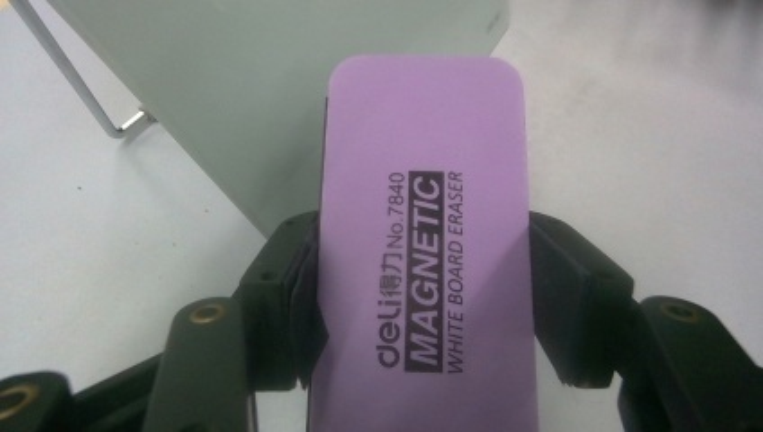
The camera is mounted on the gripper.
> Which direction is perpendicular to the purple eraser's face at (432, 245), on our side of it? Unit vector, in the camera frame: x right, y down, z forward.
[0.02, -0.16, -0.99]
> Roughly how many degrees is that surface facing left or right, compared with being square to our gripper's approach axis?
Right by 1°
